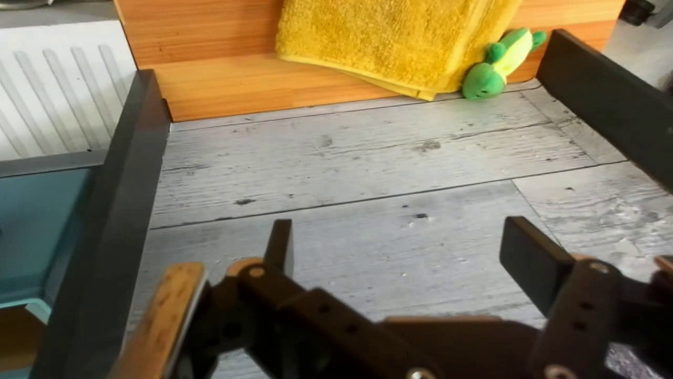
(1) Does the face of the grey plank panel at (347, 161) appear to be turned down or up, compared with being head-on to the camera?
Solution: up
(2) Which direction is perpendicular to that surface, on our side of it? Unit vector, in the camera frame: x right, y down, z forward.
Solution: [-0.01, -0.72, -0.69]
